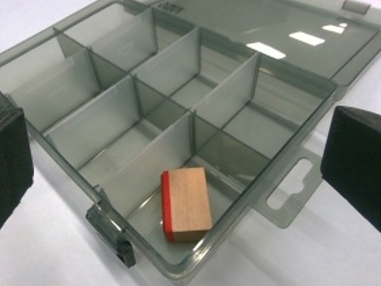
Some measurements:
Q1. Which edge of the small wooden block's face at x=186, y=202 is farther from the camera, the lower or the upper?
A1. upper

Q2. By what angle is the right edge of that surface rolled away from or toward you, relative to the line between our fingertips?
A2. toward by 6 degrees

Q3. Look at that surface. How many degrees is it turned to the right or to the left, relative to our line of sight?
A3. left by 1 degree

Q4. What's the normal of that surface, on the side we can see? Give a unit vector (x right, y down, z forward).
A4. x=0.00, y=-0.59, z=-0.81

